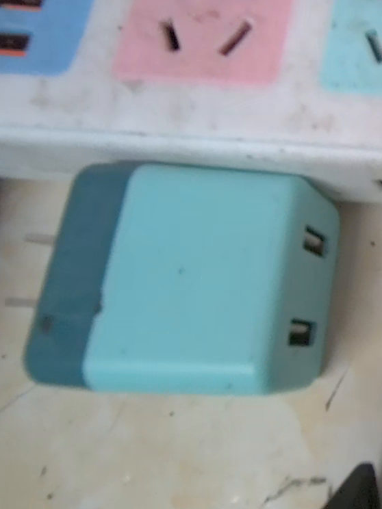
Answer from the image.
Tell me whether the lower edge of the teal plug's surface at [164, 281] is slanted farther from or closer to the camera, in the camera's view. Closer
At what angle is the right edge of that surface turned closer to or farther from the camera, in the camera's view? 35° closer
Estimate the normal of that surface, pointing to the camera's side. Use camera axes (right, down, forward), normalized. x=-0.54, y=-0.18, z=-0.82
